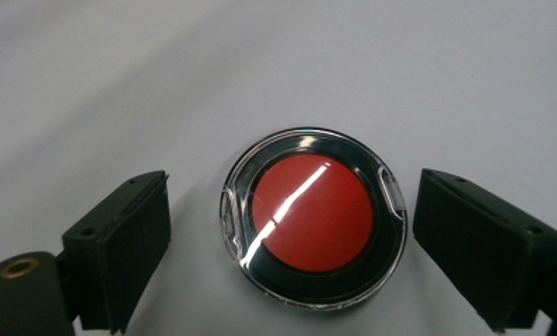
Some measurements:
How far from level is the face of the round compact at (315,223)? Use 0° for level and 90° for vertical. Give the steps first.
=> Normal (right, down, forward): [0.08, -0.36, -0.93]
Up: [0.09, -0.39, -0.92]
Result: 2°
